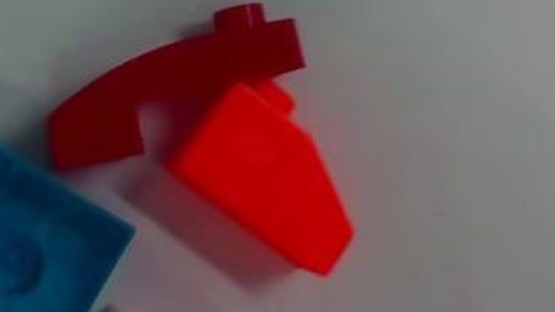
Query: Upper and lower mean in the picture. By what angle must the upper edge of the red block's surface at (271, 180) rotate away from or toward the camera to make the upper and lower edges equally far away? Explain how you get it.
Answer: Normal (right, down, forward): (0.27, 0.04, -0.96)
Result: turn it 3 deg away from the camera
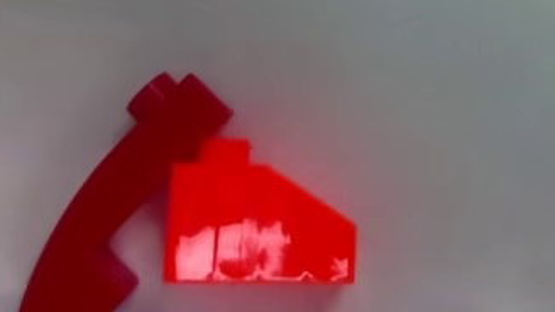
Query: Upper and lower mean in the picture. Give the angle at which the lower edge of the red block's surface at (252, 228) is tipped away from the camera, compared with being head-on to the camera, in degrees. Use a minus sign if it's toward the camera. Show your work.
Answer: Normal (right, down, forward): (0.01, 0.01, -1.00)
Result: 4
